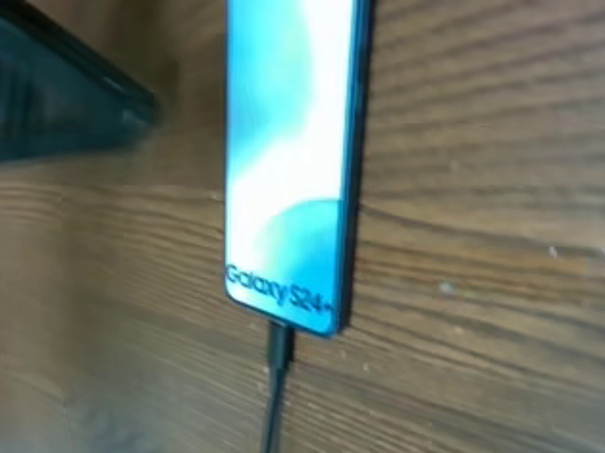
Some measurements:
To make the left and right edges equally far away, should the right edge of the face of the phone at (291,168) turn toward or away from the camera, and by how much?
turn it 47° away from the camera
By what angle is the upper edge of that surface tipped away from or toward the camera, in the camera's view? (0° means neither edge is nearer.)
1° toward
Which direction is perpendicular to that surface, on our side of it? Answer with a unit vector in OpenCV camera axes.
(-0.72, 0.07, -0.69)
